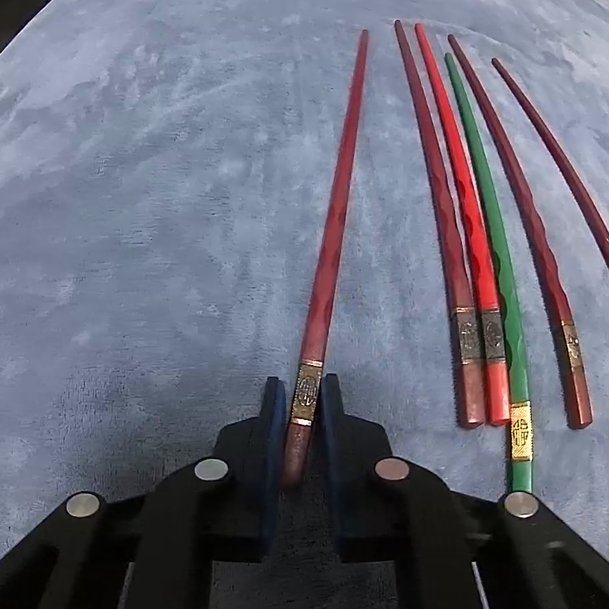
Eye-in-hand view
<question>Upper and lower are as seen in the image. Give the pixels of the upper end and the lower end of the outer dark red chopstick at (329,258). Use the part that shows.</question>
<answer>(365,30) and (288,486)</answer>
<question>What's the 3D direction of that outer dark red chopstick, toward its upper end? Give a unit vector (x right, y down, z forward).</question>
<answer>(0.17, -0.89, 0.42)</answer>
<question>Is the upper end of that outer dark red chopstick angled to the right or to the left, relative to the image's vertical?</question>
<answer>right</answer>
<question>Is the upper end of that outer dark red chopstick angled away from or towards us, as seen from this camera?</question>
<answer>away</answer>
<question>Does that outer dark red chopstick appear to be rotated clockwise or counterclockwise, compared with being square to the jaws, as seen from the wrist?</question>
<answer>CW</answer>
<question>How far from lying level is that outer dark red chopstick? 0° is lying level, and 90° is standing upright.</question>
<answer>0 degrees</answer>
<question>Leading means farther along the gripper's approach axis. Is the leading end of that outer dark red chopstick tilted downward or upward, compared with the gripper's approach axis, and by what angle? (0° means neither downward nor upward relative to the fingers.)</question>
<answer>46 degrees up</answer>
